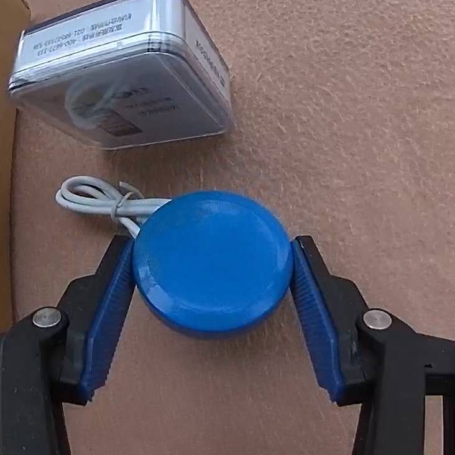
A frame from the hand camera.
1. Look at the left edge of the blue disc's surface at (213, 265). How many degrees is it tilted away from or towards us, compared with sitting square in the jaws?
2° away
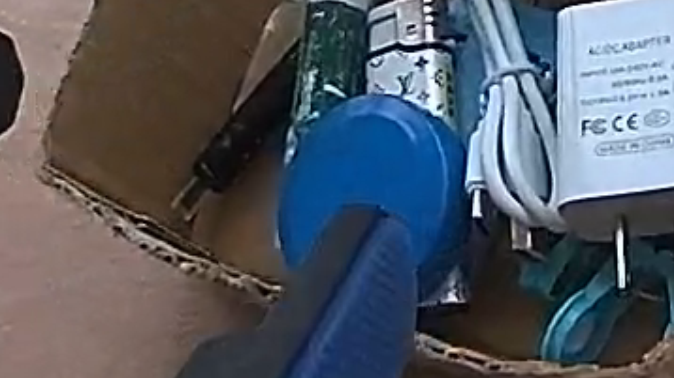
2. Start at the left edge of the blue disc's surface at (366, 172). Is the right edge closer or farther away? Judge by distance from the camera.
closer
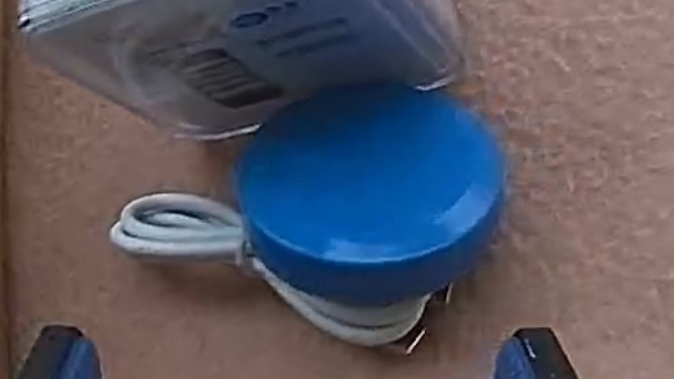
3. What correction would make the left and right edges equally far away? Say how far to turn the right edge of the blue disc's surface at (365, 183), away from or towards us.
turn it 2° away from us
